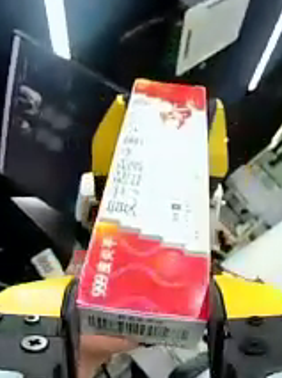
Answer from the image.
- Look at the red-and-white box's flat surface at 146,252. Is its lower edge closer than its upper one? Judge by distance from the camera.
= Yes
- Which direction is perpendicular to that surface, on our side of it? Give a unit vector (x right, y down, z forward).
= x=0.01, y=-0.72, z=-0.69
